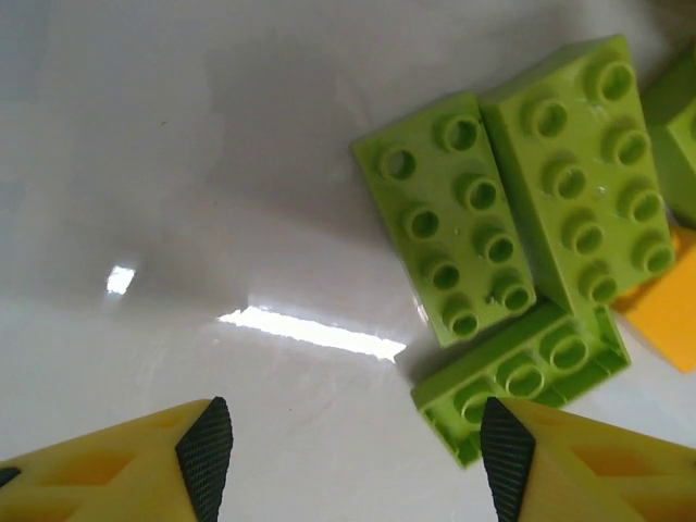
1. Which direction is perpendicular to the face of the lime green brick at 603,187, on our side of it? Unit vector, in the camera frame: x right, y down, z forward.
[0.12, 0.33, -0.94]
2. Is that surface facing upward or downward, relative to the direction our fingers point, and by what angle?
6 degrees up.
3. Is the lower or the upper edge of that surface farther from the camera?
Lower.
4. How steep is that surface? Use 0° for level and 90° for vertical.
3 degrees.
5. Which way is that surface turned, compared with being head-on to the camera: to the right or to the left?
Right.
